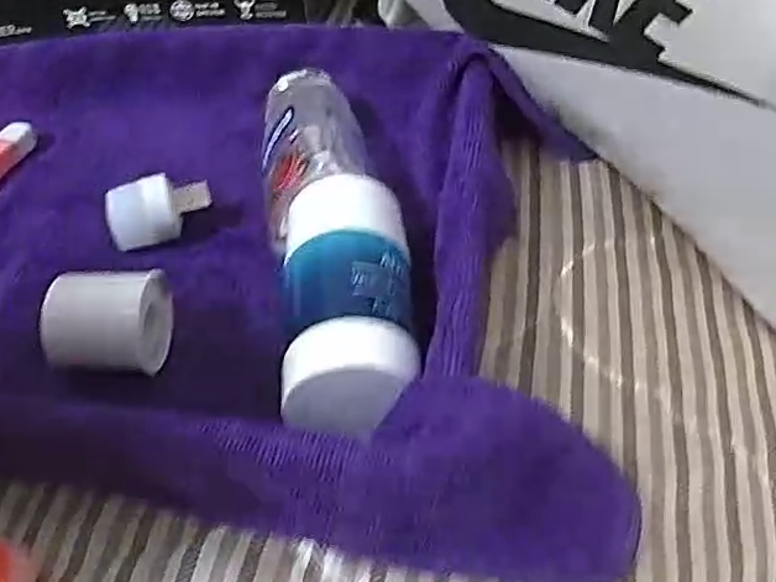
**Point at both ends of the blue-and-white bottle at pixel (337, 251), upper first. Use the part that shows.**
(302, 69) and (365, 436)

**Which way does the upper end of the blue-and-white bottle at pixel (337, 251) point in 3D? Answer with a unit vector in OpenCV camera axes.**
[-0.15, -0.70, 0.70]

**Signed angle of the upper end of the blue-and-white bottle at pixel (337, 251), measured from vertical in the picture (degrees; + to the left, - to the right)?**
10

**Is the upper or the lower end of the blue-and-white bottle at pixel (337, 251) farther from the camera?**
upper

